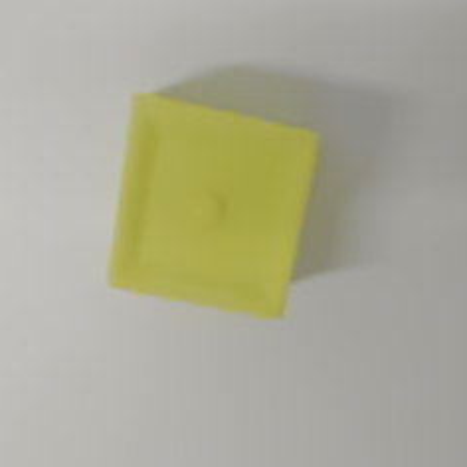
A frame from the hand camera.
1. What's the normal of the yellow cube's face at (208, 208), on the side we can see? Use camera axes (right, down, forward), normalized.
x=0.06, y=0.15, z=-0.99
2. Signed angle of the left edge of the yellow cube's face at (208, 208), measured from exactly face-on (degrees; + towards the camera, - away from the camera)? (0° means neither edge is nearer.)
2
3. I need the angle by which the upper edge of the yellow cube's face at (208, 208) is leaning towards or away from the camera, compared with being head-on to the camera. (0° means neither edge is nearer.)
7° towards.
